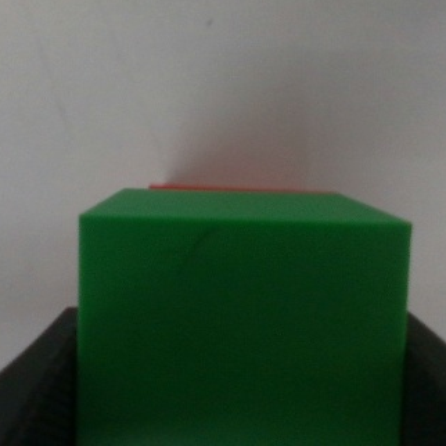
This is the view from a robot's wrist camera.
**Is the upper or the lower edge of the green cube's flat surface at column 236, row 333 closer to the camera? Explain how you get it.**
Normal (right, down, forward): (0.05, 0.10, -0.99)
Result: The upper edge

